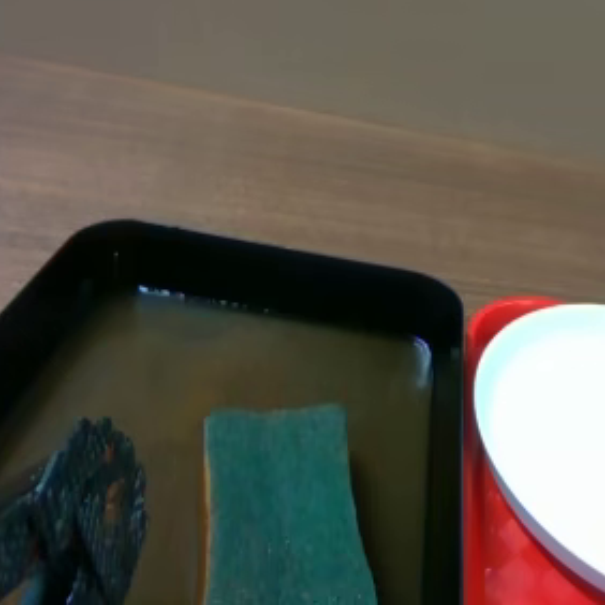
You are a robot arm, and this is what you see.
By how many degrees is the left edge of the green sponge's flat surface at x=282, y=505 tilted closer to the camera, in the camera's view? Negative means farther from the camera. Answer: 4
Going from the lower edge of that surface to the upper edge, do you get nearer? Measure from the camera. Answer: No.
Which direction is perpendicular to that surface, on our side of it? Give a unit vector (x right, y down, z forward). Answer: [0.09, -0.77, -0.63]
